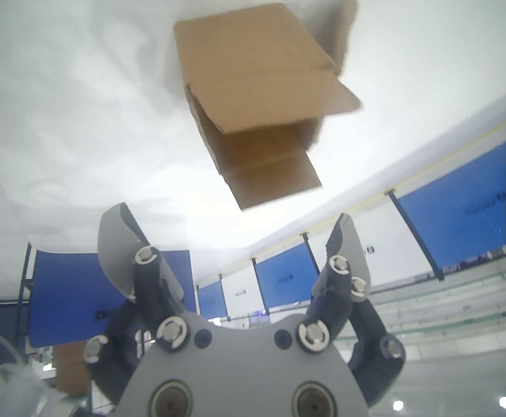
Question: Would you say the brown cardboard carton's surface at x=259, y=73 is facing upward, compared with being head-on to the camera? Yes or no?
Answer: Yes.

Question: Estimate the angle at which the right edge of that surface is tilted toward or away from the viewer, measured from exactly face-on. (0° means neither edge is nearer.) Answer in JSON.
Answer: {"direction": "away", "degrees": 5}

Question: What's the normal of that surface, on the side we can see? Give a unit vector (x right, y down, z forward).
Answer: (0.03, -0.39, -0.92)

